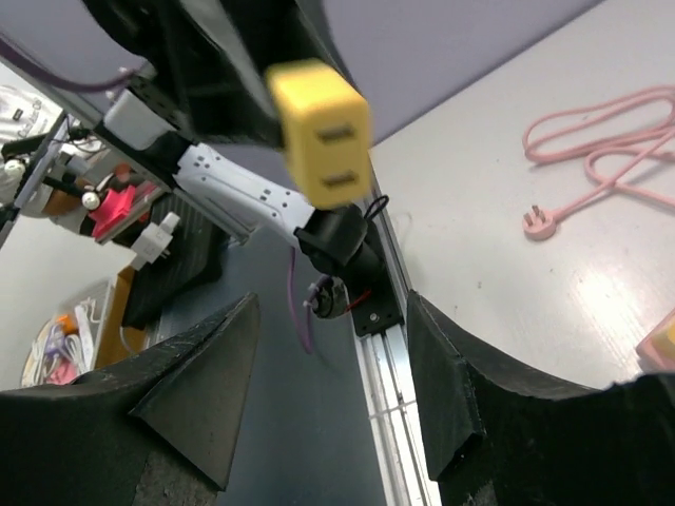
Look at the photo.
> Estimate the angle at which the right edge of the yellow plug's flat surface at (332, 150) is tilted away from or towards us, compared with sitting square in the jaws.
Away by 18°
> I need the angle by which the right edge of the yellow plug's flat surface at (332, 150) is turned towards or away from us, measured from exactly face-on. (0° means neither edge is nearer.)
Away by 17°
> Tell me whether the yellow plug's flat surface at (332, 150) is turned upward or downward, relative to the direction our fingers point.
Up
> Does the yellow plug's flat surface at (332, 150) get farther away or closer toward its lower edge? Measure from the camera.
Farther away
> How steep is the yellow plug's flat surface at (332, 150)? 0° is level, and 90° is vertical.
88°
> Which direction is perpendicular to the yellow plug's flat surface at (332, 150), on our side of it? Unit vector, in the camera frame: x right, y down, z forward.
x=0.28, y=0.57, z=-0.77
